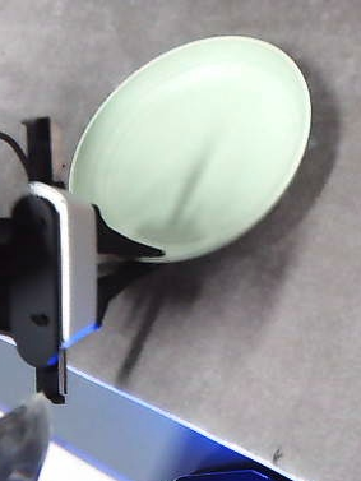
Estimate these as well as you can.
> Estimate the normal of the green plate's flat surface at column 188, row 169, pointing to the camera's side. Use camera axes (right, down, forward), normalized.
x=-0.46, y=-0.42, z=-0.78
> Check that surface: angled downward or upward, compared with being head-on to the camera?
Upward
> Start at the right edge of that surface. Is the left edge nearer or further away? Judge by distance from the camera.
Further away
